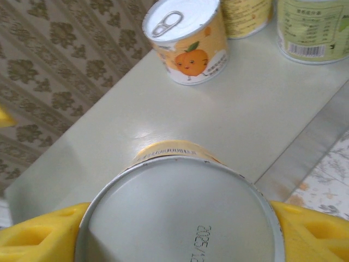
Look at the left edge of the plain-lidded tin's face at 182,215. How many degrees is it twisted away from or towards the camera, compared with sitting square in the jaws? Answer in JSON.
{"direction": "towards", "degrees": 2}

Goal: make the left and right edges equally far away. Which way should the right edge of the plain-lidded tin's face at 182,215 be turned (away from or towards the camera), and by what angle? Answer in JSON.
{"turn": "towards", "degrees": 3}

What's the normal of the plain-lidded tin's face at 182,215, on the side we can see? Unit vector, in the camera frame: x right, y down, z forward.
(0.02, -0.09, -1.00)

